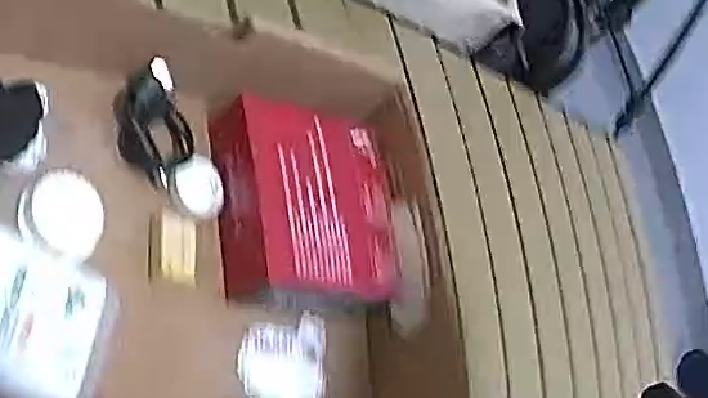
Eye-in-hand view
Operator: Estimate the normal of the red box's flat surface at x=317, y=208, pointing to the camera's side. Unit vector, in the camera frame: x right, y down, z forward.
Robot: x=0.68, y=-0.39, z=-0.62
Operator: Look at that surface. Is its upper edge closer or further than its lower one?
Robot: further
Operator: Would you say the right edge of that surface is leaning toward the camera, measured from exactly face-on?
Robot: no
